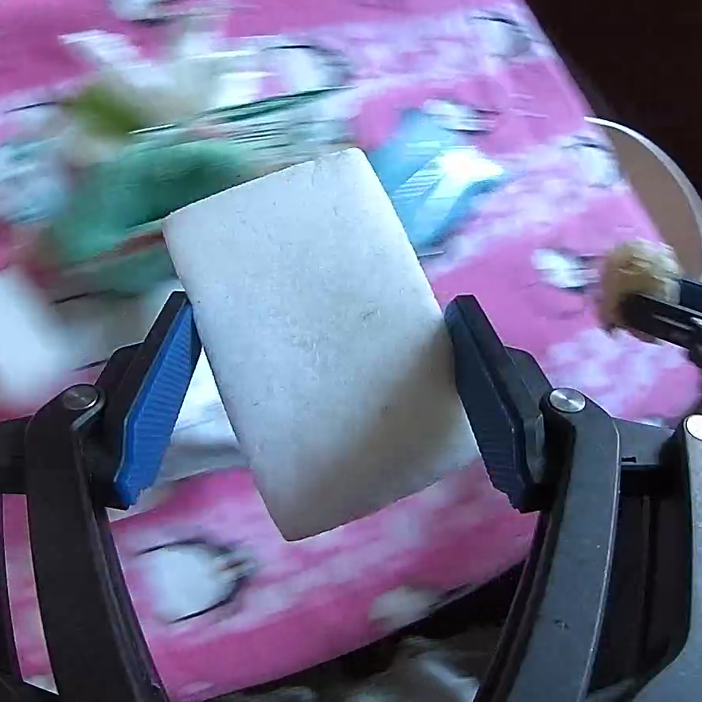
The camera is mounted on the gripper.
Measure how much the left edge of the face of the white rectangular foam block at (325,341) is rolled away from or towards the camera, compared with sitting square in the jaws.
3° away from the camera
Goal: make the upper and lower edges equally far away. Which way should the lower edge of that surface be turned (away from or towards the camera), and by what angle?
turn it 4° away from the camera
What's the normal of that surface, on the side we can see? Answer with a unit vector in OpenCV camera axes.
[0.02, -0.04, -1.00]
